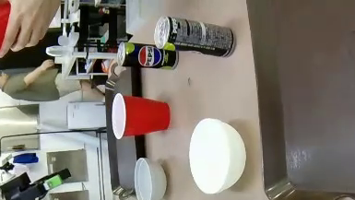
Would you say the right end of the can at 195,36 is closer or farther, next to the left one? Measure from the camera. farther
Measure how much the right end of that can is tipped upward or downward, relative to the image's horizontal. 10° downward
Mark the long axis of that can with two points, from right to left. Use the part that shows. 235,45 and 155,30
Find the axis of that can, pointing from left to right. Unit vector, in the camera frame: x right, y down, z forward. x=0.89, y=0.07, z=0.44
